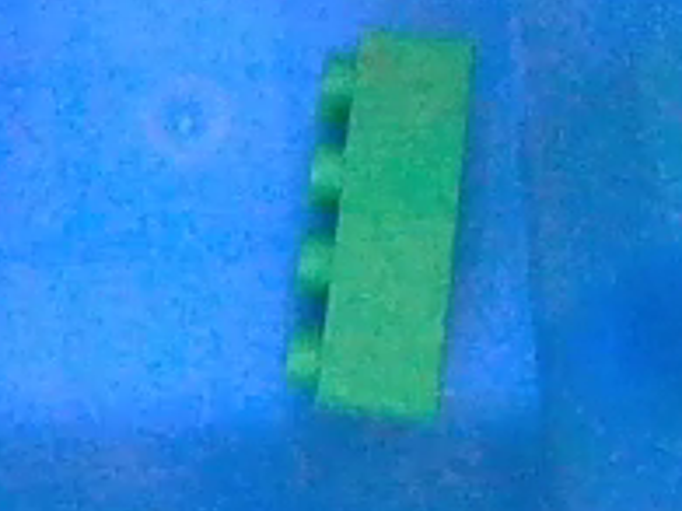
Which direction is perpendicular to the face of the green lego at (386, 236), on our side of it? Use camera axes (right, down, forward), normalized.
x=0.01, y=-0.16, z=-0.99

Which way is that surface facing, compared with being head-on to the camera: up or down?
up

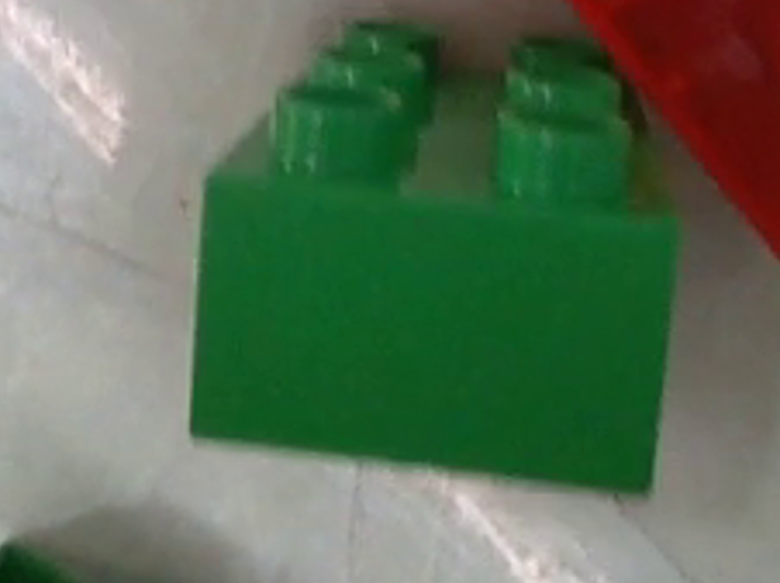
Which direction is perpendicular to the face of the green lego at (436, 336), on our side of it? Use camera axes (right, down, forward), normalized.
x=-0.11, y=0.32, z=-0.94

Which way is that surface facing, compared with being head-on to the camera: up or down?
down

